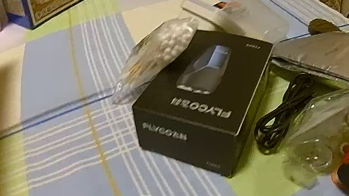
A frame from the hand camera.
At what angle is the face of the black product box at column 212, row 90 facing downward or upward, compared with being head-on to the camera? Up by 50°
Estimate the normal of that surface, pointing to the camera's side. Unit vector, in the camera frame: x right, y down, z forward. (-0.06, -0.75, -0.65)
